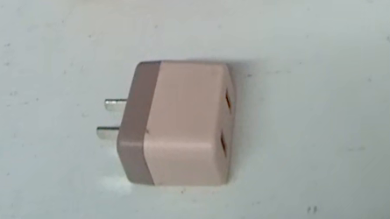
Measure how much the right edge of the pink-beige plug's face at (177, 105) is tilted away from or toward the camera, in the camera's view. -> 17° toward the camera
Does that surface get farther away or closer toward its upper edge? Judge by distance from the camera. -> Farther away
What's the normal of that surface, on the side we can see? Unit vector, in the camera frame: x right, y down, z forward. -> (-0.22, -0.57, -0.79)
